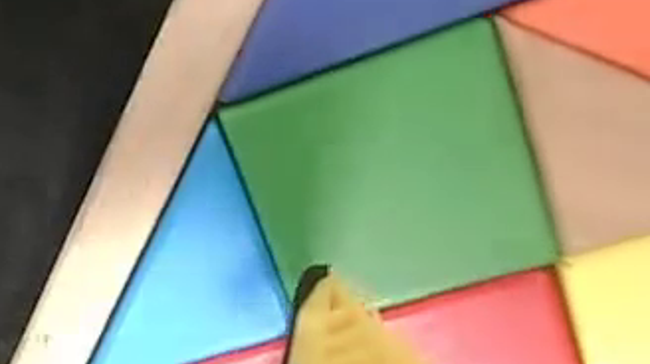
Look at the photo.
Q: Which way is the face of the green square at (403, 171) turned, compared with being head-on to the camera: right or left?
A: right
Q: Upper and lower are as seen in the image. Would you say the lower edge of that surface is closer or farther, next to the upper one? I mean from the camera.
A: farther
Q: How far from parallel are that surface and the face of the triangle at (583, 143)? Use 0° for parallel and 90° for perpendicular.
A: 1°
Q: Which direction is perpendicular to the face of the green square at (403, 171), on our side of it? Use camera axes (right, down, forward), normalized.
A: x=0.12, y=0.33, z=-0.94
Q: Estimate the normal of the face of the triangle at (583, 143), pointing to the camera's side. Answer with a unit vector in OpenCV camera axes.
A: x=0.11, y=0.34, z=-0.93
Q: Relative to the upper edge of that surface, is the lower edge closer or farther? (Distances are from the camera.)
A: farther
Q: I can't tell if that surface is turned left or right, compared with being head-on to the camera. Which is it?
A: right
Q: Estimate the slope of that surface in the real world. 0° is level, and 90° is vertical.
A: 1°
